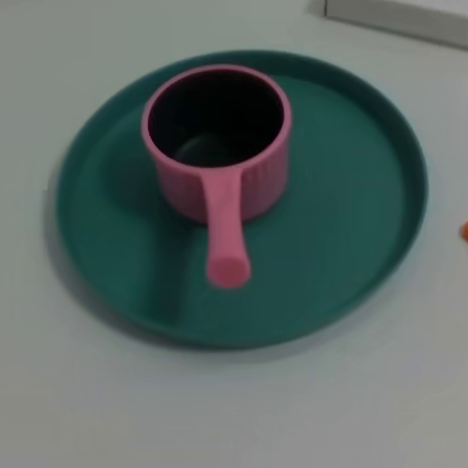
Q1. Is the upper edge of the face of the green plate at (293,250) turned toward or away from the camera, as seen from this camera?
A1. Away

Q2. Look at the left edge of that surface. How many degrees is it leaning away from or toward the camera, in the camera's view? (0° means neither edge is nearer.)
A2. 0 degrees

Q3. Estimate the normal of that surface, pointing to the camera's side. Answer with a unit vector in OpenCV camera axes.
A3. x=-0.06, y=-0.59, z=-0.81

